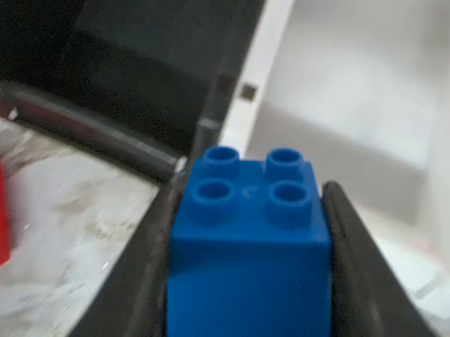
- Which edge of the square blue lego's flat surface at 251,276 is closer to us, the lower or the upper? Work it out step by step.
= Normal (right, down, forward): (-0.05, 0.43, -0.90)
Result: Upper.
